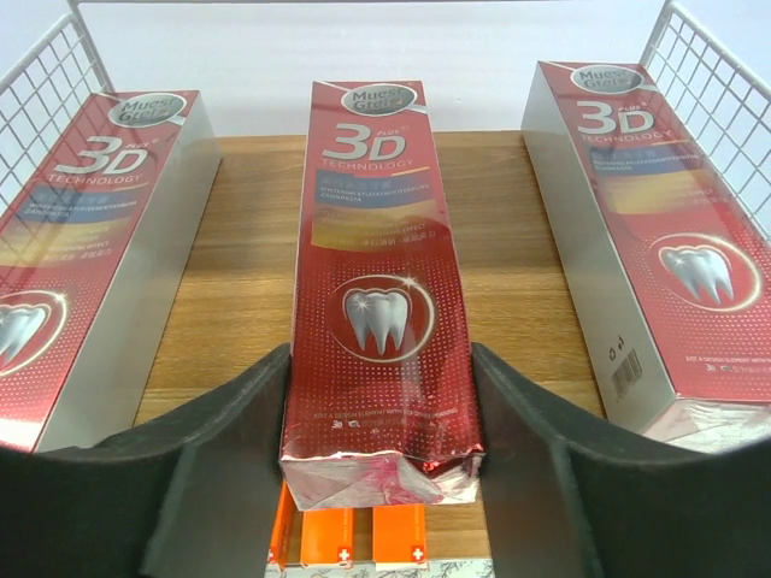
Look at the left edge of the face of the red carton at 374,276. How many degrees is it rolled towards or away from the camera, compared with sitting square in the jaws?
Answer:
towards the camera by 1°
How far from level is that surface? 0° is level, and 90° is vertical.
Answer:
2°
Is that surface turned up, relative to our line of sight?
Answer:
yes
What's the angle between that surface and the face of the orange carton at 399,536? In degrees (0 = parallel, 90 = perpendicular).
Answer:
2°
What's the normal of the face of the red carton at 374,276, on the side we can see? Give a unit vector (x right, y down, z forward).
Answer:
x=0.01, y=-0.65, z=-0.76
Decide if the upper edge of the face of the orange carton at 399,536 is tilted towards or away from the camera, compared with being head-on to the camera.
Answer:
away from the camera
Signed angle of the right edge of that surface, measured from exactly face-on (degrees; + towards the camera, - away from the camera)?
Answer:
0
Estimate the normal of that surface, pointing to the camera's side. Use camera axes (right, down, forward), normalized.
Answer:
x=-0.02, y=-0.63, z=-0.78
